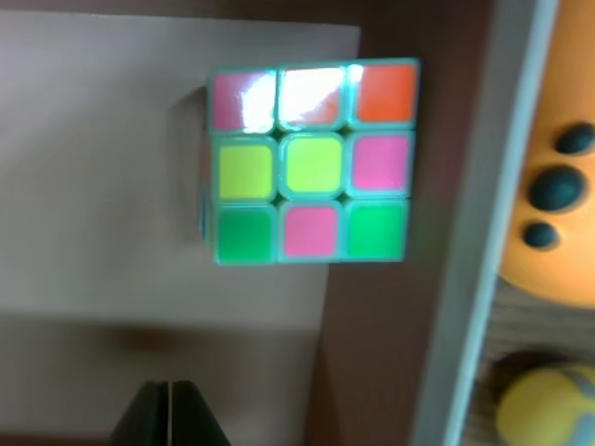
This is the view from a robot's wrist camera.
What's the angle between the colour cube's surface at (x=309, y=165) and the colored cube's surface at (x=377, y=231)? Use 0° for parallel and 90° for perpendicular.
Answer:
4 deg.
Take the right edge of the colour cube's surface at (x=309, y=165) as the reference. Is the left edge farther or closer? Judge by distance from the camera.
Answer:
Closer.
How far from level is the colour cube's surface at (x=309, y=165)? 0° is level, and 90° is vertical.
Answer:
1 deg.
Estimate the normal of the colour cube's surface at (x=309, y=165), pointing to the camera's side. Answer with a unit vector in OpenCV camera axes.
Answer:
[0.26, 0.19, -0.95]
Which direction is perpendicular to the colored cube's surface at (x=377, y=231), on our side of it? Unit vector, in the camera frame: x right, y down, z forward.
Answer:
[0.31, 0.22, -0.92]
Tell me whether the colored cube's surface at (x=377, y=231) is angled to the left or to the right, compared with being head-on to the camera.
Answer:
Right.
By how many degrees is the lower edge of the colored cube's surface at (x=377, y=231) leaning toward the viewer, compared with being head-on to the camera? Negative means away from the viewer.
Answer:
-16
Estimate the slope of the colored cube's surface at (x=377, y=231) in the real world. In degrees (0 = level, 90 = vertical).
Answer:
4 deg.
